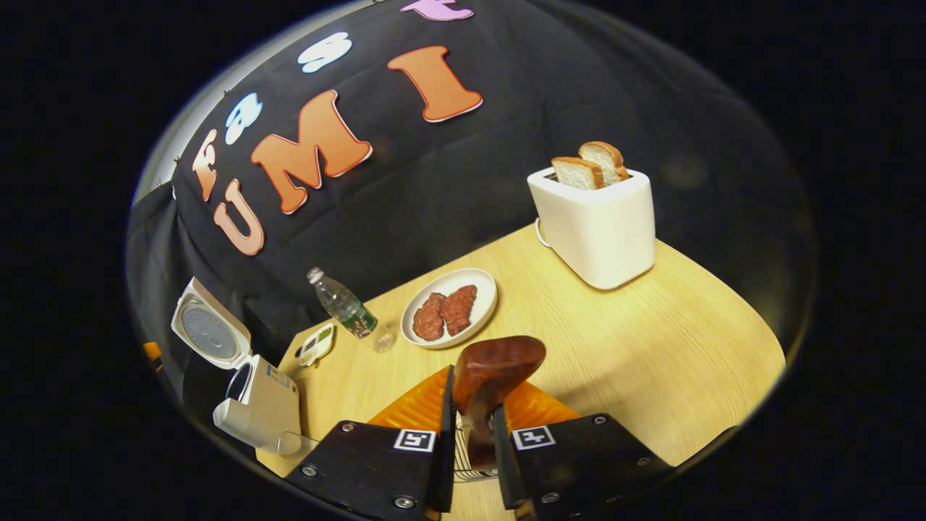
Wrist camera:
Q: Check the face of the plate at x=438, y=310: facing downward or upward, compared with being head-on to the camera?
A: up
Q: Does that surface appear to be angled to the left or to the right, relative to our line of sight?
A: left
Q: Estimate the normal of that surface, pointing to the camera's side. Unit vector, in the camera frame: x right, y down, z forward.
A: [-0.45, -0.75, -0.49]
